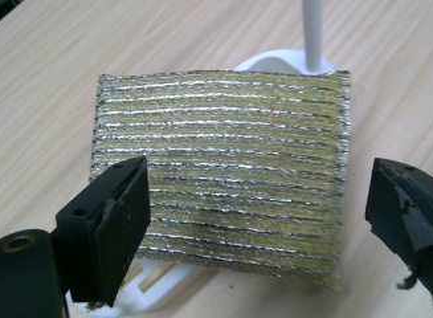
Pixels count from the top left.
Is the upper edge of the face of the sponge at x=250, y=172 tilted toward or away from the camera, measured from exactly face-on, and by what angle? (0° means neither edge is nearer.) 4 degrees away.
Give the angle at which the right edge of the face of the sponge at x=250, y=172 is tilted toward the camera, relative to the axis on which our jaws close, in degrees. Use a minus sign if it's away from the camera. 7
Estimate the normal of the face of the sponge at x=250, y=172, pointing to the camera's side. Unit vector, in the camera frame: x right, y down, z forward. (-0.17, -0.12, -0.98)
